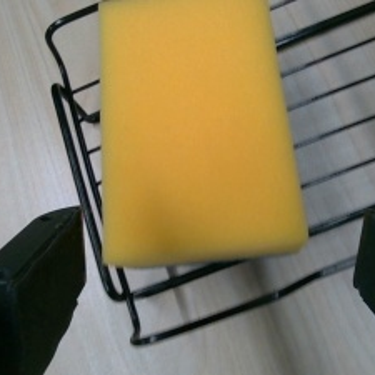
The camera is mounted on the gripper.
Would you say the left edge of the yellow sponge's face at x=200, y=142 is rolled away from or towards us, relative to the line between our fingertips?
away
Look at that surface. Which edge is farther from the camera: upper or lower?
upper
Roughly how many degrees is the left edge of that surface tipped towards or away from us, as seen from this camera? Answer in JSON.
{"direction": "away", "degrees": 6}
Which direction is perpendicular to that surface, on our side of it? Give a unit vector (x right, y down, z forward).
x=-0.13, y=-0.27, z=-0.95
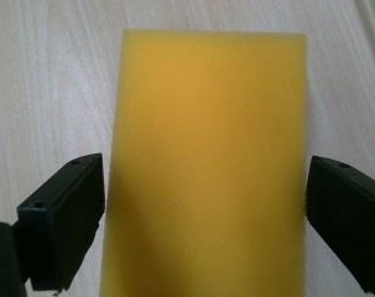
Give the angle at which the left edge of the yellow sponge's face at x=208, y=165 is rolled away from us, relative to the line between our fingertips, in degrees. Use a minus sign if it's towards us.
2
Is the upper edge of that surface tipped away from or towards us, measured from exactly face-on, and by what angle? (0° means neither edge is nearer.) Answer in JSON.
{"direction": "away", "degrees": 2}
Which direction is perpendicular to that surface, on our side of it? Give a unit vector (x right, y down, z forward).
x=0.01, y=-0.09, z=-1.00
